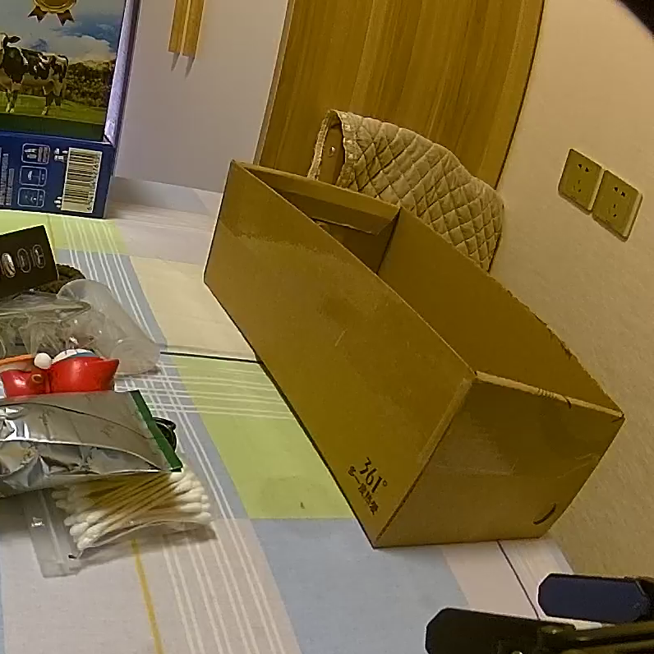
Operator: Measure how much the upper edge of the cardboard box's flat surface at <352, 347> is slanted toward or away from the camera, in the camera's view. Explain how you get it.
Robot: Normal (right, down, forward): [-0.81, -0.06, -0.58]
Result: away by 5 deg
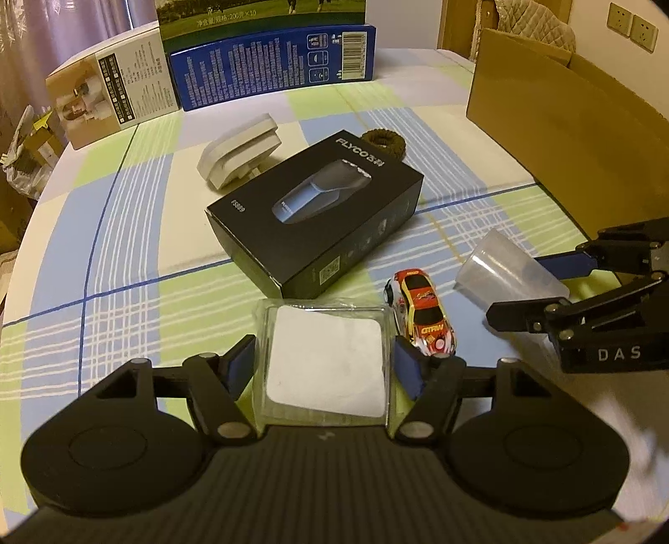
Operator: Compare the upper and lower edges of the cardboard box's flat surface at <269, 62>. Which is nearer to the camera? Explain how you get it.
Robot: Normal (right, down, forward): [0.30, 0.78, -0.56]
Result: upper
